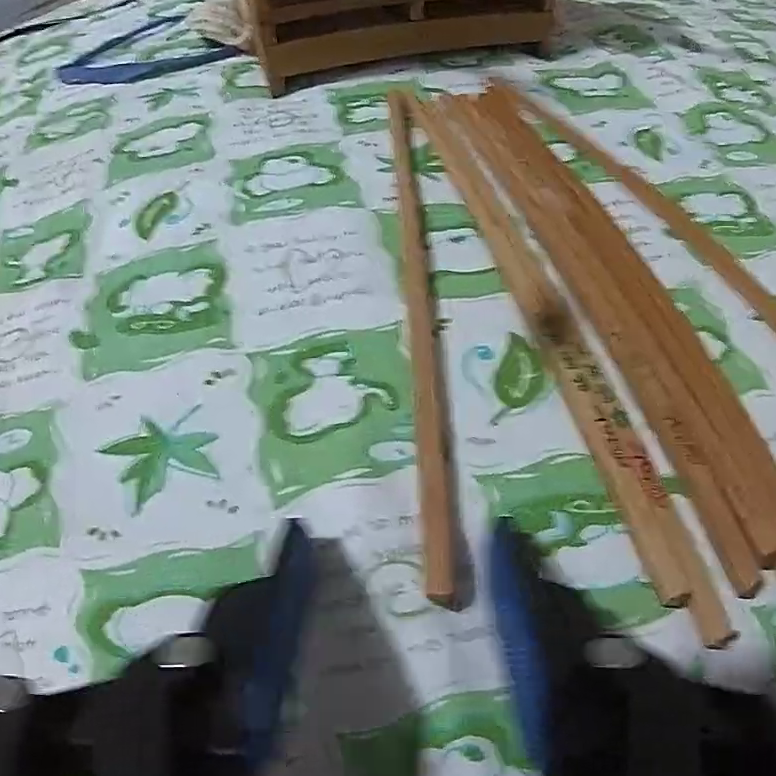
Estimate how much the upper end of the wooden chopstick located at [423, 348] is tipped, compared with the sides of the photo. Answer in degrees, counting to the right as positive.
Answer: -6
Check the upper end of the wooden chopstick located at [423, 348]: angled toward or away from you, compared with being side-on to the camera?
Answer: Away from me.
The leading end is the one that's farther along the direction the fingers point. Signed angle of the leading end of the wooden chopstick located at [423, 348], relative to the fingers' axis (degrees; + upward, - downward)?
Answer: 38
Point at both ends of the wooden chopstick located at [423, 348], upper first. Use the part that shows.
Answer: [396, 90] and [447, 606]
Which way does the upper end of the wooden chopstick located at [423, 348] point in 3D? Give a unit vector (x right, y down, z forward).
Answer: (-0.04, -0.81, 0.59)
